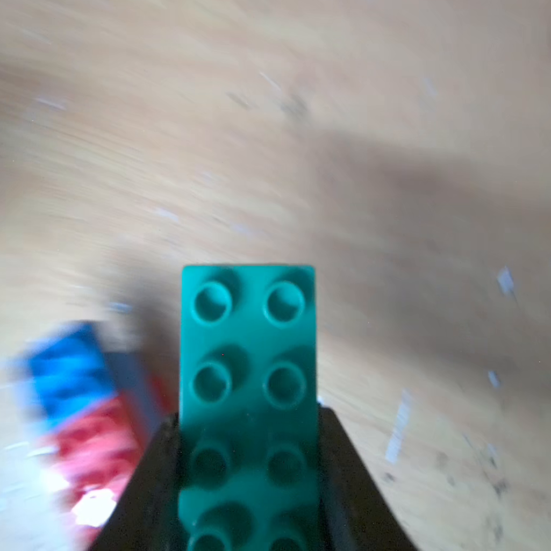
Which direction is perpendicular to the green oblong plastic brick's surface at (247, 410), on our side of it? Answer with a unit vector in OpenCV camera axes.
(0.08, -0.04, -1.00)
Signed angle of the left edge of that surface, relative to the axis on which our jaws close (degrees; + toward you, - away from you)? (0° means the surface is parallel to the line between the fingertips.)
-1
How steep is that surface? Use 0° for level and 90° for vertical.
8°.
